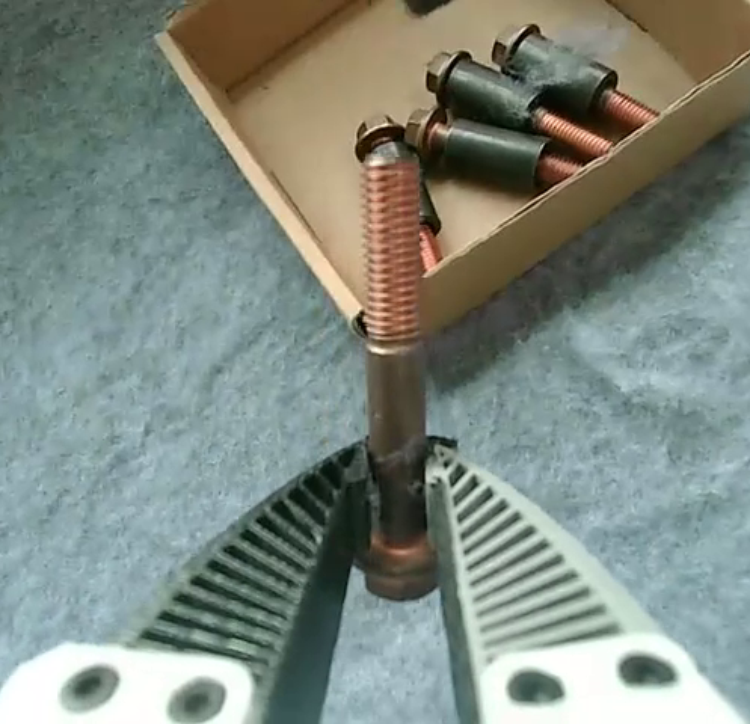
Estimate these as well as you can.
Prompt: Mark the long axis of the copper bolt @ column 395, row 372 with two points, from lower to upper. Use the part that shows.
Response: column 402, row 599 and column 387, row 147

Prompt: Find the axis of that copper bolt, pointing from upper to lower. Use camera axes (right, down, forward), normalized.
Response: x=0.04, y=0.95, z=0.30

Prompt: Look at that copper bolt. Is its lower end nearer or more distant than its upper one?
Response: More distant

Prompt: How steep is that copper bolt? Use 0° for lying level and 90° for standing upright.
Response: 37°

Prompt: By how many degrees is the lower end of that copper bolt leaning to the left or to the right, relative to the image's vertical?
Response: To the right by 2°

